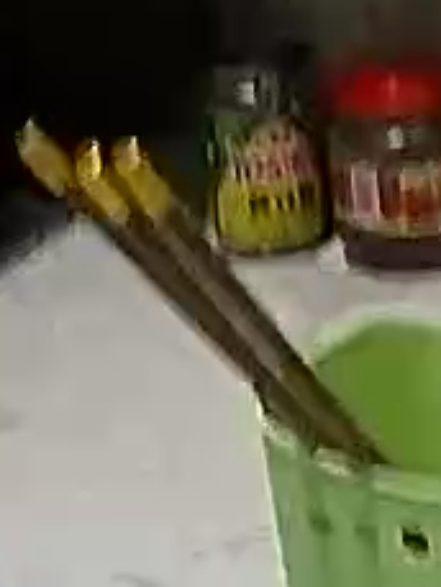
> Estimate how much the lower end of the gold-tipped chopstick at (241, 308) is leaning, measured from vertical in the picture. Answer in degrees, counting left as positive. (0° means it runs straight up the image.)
-39
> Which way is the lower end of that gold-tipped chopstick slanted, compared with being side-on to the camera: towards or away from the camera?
away from the camera
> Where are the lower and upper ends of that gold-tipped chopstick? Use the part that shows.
(372, 465) and (112, 150)
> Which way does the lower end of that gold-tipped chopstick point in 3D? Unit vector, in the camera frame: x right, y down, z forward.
[0.51, 0.61, 0.60]
